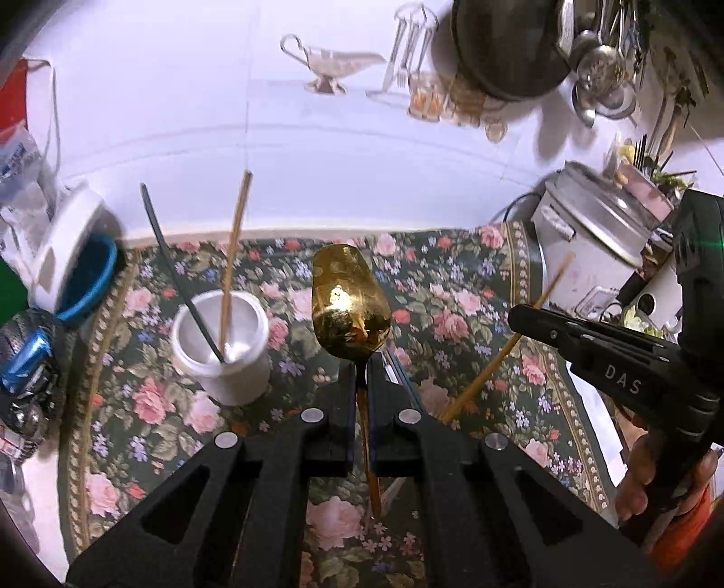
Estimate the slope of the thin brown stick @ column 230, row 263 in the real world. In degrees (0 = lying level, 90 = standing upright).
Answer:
49 degrees
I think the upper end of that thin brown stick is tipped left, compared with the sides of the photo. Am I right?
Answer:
no
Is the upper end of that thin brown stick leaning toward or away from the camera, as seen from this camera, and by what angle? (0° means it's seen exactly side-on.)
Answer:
toward the camera by 3 degrees
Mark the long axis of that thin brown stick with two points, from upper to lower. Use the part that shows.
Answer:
column 248, row 170 and column 222, row 356
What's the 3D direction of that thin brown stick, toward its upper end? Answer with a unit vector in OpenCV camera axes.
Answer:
[0.17, -0.98, -0.09]
